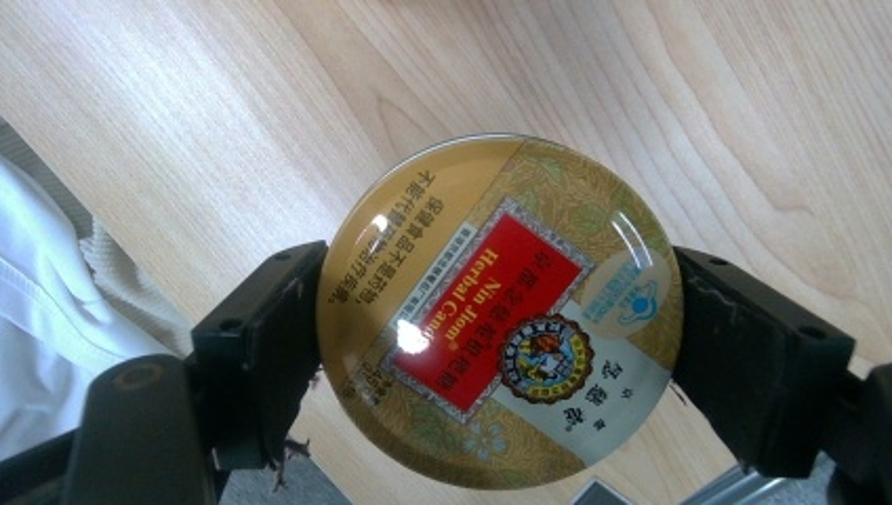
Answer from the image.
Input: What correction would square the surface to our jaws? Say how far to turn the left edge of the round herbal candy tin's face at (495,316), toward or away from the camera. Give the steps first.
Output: Normal (right, down, forward): x=-0.02, y=0.14, z=-0.99
Line between the fingertips: x=1.00, y=0.01, z=0.01
Result: Turn it toward the camera by 1 degree
